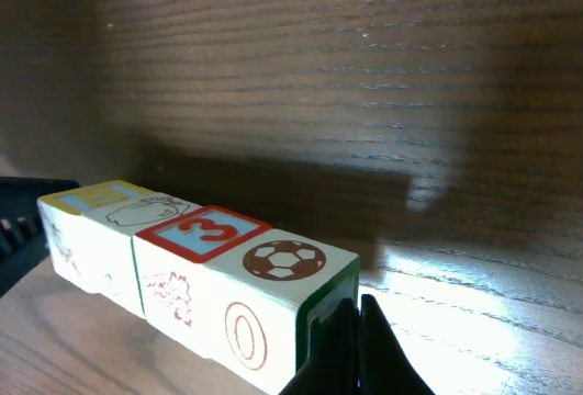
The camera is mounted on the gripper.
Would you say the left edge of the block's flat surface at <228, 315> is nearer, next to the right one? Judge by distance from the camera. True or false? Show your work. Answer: Normal (right, down, forward): x=-0.60, y=0.24, z=-0.77
Result: False.
